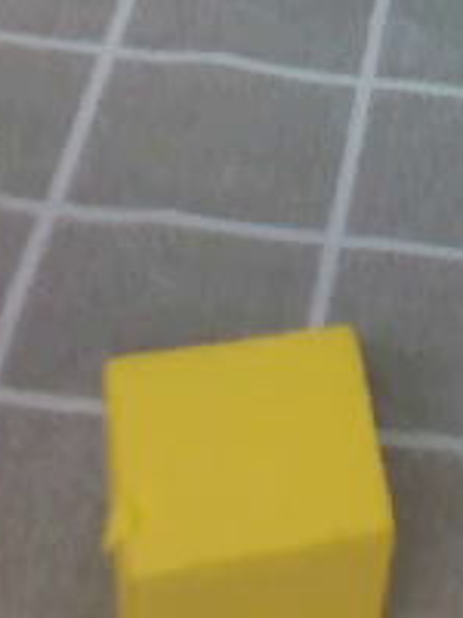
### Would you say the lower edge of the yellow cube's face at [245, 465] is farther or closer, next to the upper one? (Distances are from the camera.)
closer

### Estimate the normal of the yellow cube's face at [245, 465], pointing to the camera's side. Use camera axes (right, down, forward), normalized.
(0.03, -0.59, -0.81)

